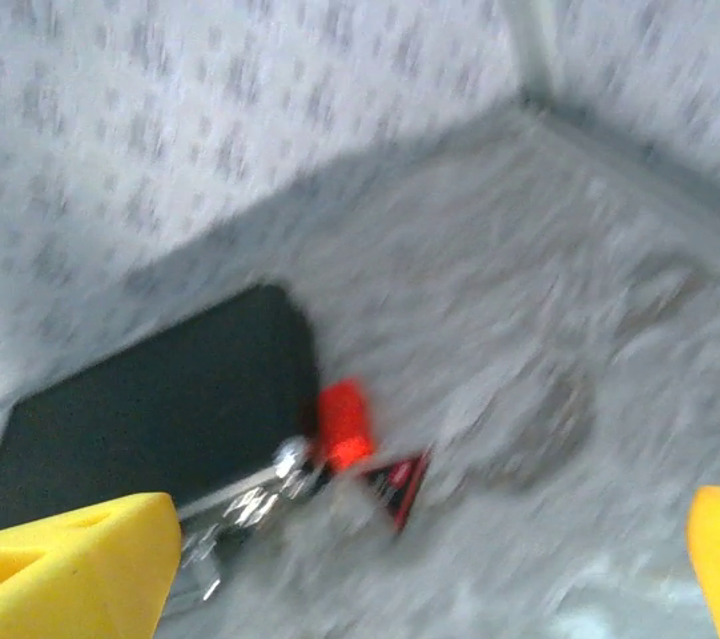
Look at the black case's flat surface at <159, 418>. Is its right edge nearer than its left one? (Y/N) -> Y
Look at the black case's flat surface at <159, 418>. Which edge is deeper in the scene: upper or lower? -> Upper.
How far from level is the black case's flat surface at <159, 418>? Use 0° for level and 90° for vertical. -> 1 degree.
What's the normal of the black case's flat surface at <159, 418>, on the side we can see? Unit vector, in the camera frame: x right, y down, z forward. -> (-0.42, -0.60, -0.68)
